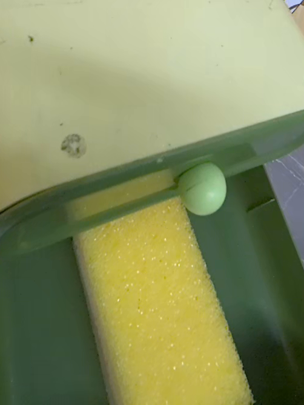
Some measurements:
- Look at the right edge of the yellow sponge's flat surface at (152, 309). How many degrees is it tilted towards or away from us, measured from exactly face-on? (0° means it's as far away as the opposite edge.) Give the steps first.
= Normal (right, down, forward): (0.23, -0.19, -0.96)
Result: away from us by 13°
